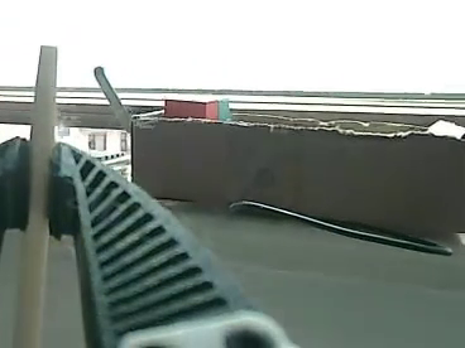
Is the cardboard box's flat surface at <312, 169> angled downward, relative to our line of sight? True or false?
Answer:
True.
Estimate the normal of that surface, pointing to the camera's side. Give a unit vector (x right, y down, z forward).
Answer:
x=-0.22, y=0.30, z=-0.93
